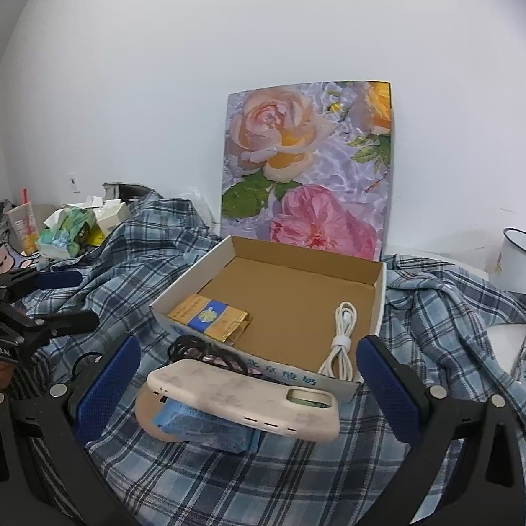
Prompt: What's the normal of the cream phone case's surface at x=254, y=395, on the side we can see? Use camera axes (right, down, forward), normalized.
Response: [0.17, -0.98, 0.06]

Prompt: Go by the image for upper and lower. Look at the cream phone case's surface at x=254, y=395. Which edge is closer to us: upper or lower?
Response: Lower

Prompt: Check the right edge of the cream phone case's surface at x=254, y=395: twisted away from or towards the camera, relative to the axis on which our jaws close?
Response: Away

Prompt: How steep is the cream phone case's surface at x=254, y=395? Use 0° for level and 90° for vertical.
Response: 39 deg

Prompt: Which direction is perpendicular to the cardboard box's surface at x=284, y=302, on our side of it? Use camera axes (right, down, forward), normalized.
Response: [-0.09, -0.83, -0.56]

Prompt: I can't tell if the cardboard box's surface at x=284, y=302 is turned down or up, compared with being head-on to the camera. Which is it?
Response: Up

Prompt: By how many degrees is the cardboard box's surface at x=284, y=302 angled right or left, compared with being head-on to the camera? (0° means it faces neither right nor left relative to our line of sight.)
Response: 3 deg left

